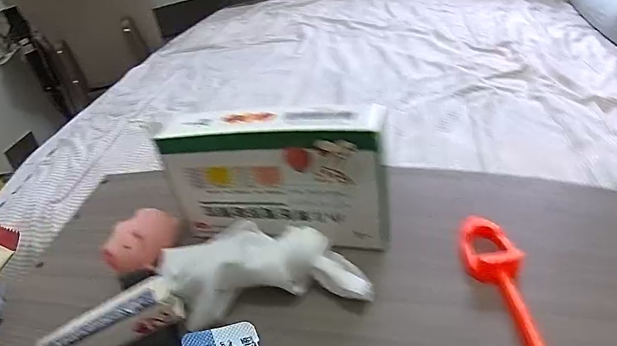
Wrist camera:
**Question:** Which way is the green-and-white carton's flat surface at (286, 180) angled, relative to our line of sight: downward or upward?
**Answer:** down

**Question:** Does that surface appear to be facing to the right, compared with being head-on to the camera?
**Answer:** nope

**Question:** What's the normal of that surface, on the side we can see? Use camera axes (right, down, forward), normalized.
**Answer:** [-0.24, 0.55, -0.80]

